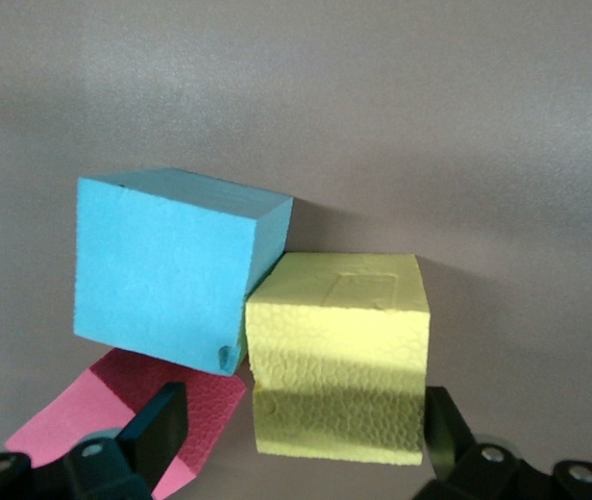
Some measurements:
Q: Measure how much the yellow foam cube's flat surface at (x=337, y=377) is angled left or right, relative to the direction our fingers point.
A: 8° left
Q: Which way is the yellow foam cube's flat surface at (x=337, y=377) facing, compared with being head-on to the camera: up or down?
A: Down
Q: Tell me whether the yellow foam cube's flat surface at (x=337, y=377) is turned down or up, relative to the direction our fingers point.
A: Down
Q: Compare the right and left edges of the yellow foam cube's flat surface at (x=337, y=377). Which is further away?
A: Left
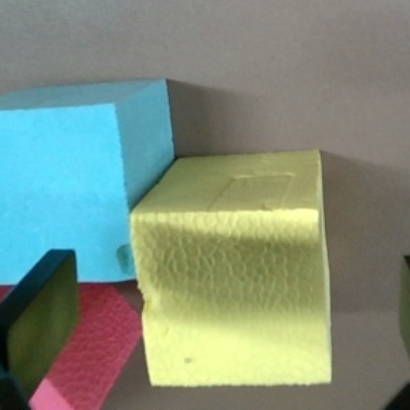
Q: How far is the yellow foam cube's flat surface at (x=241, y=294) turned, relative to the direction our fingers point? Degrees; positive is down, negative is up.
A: 3
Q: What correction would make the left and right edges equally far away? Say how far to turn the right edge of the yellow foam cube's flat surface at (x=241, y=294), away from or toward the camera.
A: Turn it 9° away from the camera
